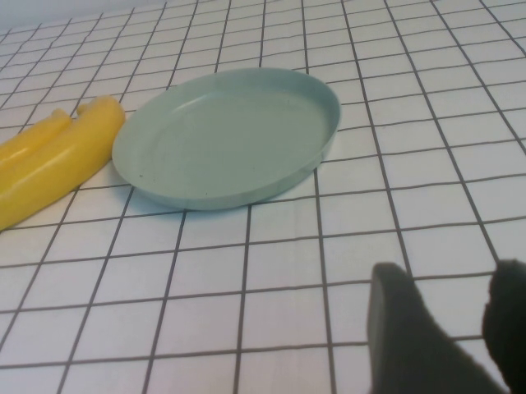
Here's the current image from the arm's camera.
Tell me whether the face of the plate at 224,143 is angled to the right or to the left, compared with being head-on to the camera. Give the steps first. Normal (right, down, forward): [-0.17, -0.75, -0.64]
Result: Left
